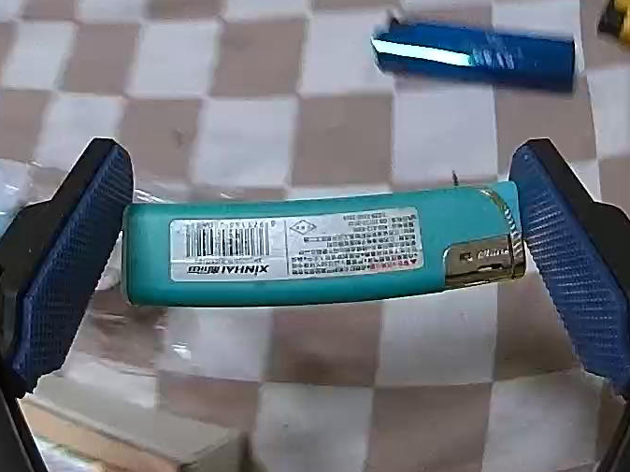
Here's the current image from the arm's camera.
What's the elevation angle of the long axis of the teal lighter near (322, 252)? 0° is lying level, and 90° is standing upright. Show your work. Ends: right (521, 226); left (122, 257)
Axis, left to right (right, down, forward): (1.00, -0.08, 0.01)
Up: (-0.18, -0.18, -0.97)
Result: 10°
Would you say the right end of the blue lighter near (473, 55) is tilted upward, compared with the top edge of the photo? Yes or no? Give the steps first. Ends: right (575, 70); left (372, 40)
Result: no
